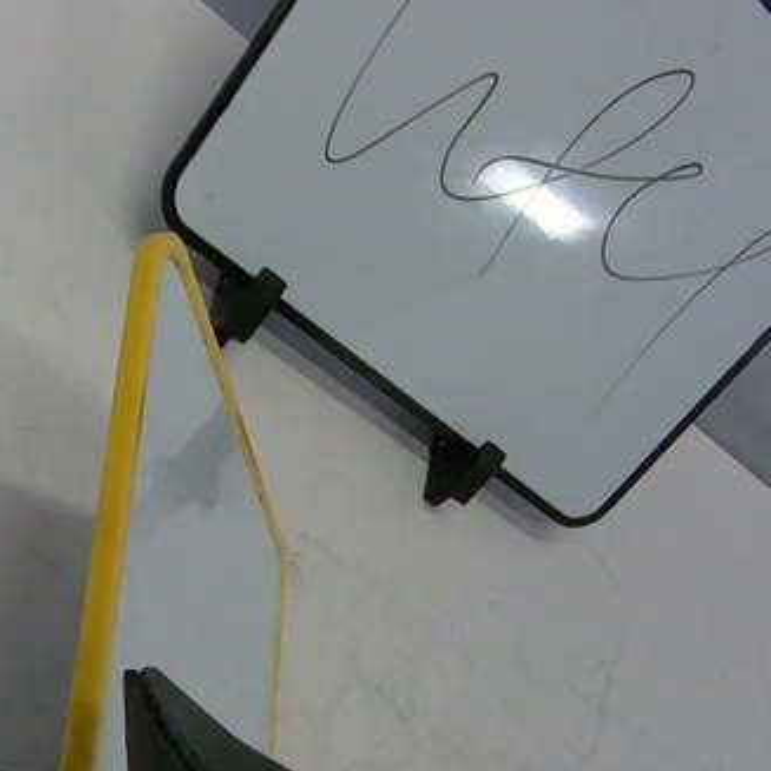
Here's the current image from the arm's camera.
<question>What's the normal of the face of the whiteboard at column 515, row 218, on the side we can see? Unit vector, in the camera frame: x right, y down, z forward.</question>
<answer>x=0.47, y=0.27, z=-0.84</answer>
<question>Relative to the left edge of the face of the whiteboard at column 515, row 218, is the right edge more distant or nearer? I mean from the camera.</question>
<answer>more distant</answer>
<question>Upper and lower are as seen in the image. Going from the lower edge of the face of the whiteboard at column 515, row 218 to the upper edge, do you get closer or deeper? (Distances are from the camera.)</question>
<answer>closer</answer>
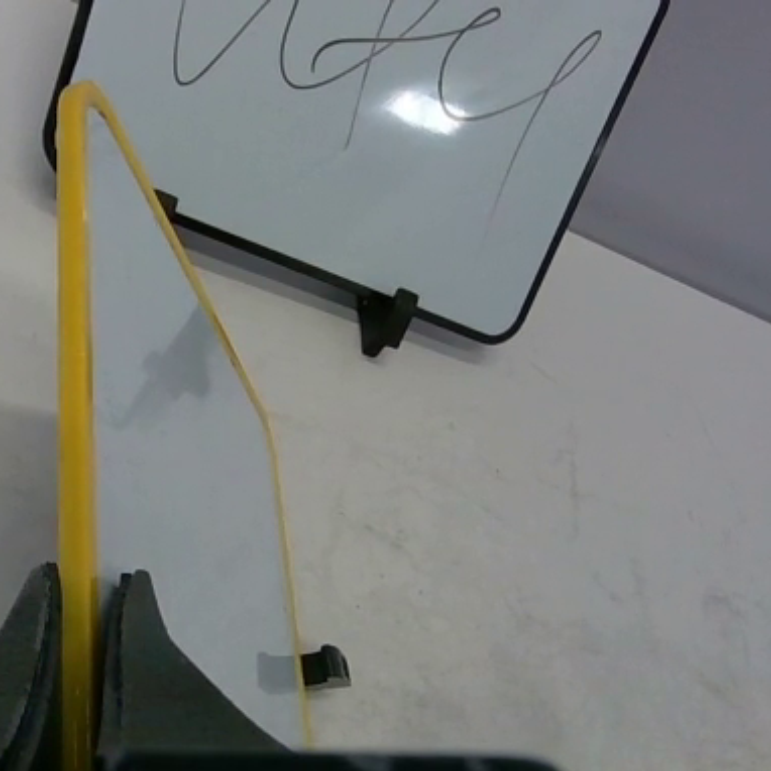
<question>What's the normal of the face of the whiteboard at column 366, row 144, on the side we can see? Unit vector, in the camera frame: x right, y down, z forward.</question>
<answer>x=0.55, y=0.22, z=-0.81</answer>
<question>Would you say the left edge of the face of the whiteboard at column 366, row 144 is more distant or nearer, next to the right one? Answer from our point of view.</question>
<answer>nearer</answer>
